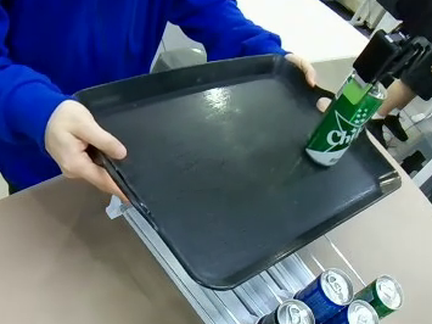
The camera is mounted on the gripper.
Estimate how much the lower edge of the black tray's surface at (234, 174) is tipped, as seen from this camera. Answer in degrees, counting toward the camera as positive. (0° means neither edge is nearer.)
41
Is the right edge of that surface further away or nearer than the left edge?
further away
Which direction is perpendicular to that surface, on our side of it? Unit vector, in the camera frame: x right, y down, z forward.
[0.34, -0.63, -0.70]
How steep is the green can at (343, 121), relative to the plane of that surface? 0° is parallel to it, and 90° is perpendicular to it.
82 degrees
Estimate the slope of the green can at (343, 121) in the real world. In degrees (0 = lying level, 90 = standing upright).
81 degrees
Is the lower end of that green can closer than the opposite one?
no
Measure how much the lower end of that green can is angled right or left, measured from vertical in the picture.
left by 35 degrees
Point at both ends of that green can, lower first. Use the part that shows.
(315, 162) and (372, 80)
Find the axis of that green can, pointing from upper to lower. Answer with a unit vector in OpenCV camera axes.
[-0.23, 0.59, 0.78]
